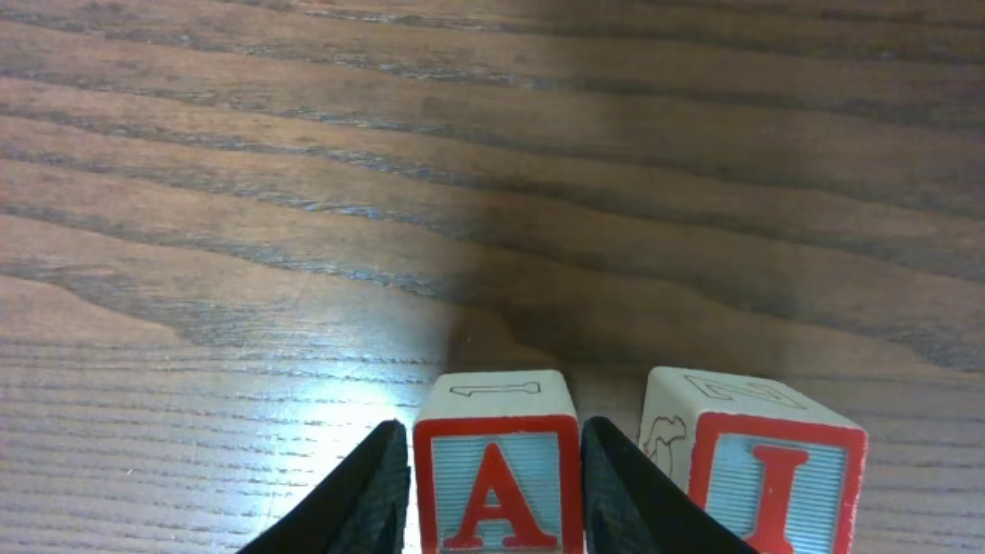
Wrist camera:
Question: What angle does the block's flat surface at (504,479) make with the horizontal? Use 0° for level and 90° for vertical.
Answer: 2°.

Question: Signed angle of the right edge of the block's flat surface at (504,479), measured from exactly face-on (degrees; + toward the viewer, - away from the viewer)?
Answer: 0

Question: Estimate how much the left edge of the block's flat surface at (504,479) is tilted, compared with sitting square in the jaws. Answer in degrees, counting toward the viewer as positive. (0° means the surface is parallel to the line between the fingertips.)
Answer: -2

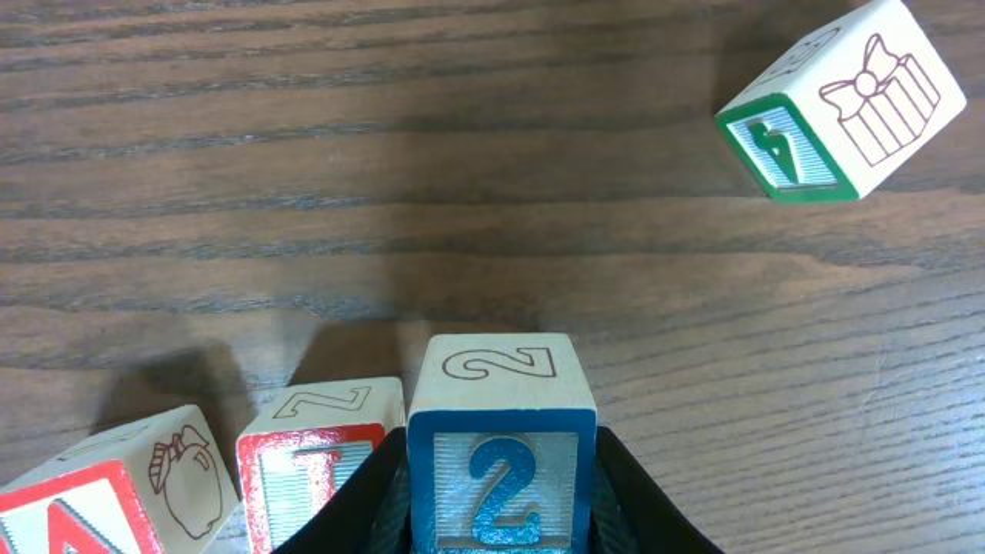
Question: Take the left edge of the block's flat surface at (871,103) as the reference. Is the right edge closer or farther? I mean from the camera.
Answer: Farther.

